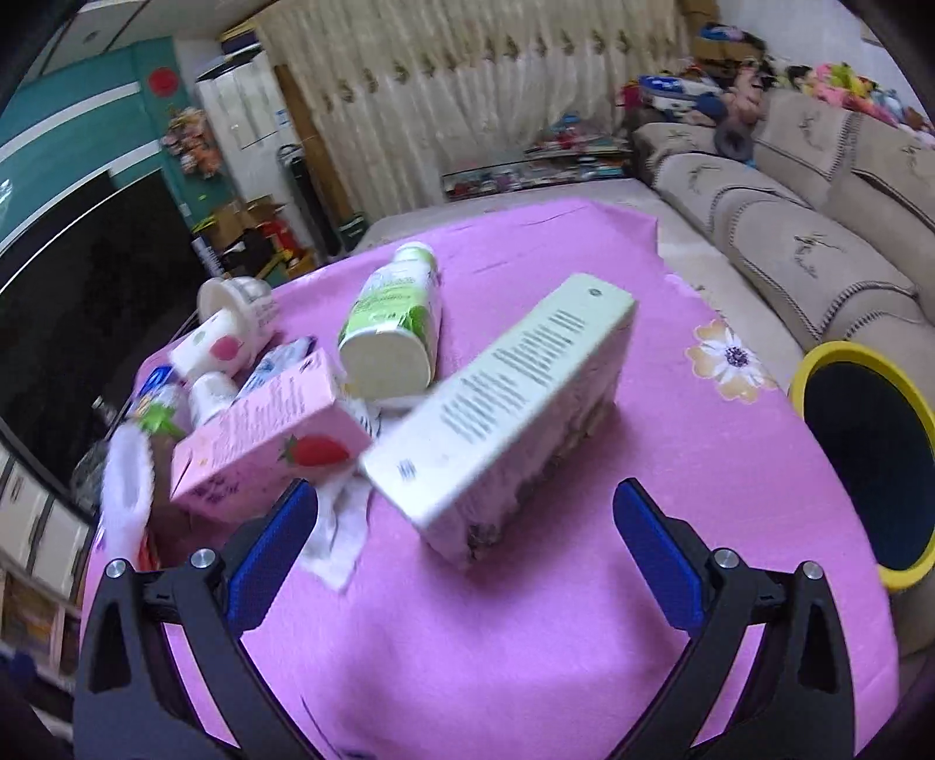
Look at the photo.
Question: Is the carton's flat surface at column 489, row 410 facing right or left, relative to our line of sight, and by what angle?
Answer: Left by 5 degrees.

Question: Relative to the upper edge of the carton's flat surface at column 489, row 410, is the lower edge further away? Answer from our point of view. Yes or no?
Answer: No.

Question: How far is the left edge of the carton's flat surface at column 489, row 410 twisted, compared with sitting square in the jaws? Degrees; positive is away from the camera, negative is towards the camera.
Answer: 8

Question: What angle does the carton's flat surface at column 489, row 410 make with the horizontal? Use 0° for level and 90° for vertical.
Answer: 8 degrees.

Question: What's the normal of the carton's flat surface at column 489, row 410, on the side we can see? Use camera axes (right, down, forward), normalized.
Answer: x=-0.12, y=-0.59, z=-0.80

